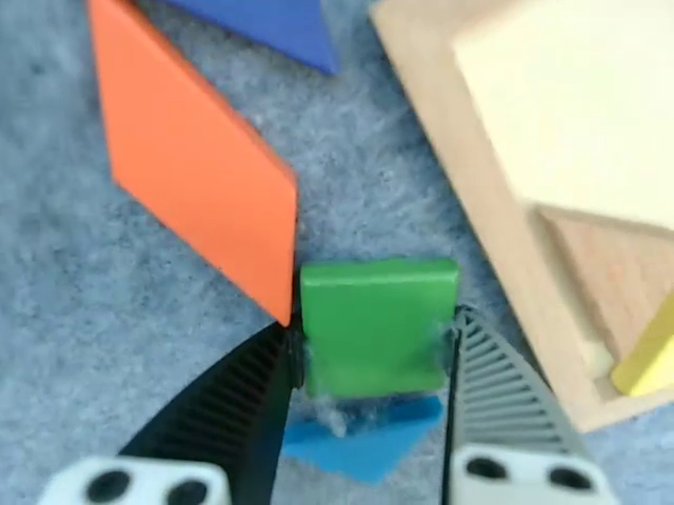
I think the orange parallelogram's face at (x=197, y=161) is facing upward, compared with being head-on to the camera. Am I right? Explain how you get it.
Normal (right, down, forward): (0.00, 0.50, -0.87)
Result: no
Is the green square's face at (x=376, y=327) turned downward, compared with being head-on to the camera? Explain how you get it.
Normal (right, down, forward): (0.03, 0.50, -0.86)
Result: yes
